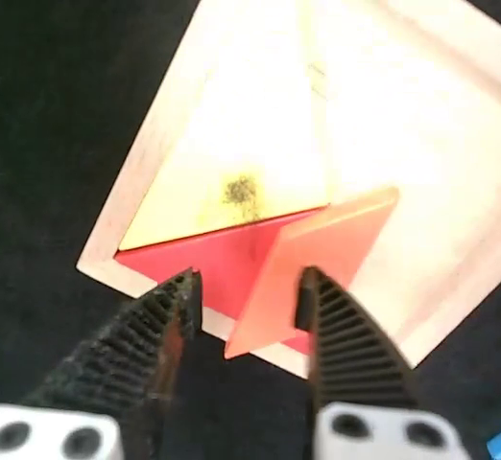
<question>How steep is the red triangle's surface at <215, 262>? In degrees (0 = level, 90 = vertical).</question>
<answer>2 degrees</answer>
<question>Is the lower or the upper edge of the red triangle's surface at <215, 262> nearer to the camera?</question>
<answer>upper</answer>
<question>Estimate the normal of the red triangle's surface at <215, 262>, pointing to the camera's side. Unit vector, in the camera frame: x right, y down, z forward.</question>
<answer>x=0.01, y=0.45, z=-0.89</answer>
